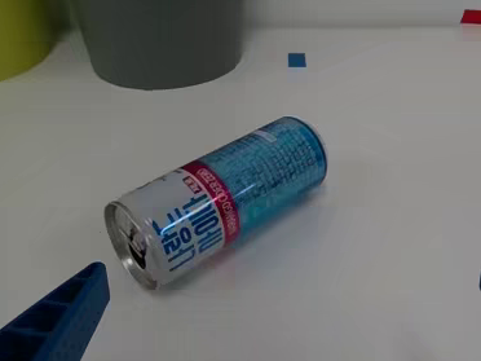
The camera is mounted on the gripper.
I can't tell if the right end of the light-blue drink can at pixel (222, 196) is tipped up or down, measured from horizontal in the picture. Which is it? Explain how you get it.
Ends: right (319, 137); left (118, 258)
Result: Up
